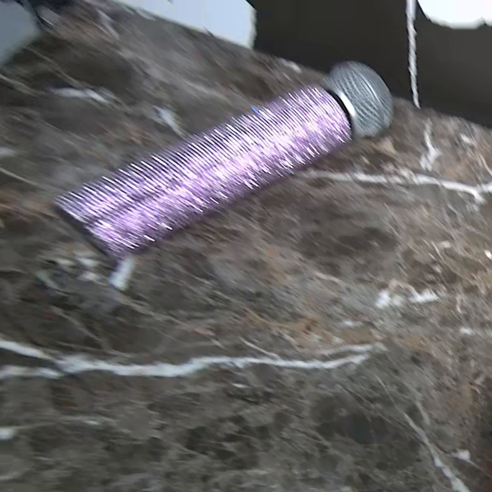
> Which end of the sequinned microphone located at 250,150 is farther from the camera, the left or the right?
right
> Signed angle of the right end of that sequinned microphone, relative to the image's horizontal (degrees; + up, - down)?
26
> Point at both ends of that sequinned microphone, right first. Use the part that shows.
385,84 and 82,233
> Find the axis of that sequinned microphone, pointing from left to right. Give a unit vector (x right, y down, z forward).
[0.75, -0.59, 0.30]
